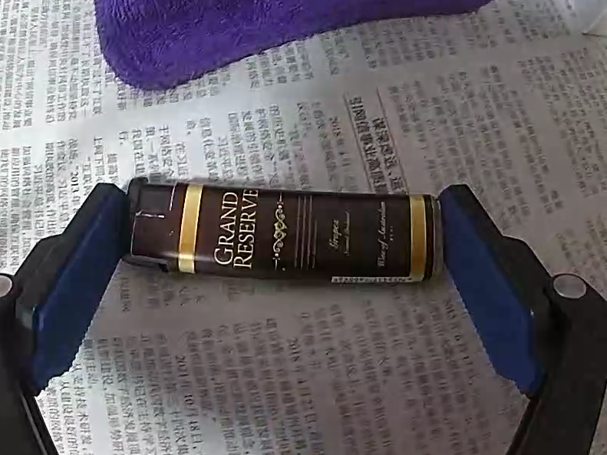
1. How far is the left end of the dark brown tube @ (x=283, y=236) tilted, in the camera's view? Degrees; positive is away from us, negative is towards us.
0
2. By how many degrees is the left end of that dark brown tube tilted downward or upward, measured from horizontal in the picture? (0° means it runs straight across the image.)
4° upward
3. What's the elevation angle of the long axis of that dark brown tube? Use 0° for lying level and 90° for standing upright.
0°
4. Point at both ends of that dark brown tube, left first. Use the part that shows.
(x=125, y=218) and (x=441, y=241)
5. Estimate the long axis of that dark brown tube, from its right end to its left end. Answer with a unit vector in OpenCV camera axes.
(-1.00, -0.07, -0.04)
